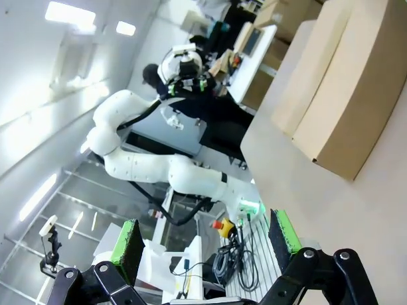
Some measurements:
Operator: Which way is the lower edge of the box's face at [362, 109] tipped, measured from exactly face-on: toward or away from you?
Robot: away
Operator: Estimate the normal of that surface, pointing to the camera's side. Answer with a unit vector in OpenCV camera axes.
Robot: [0.04, 0.40, -0.91]
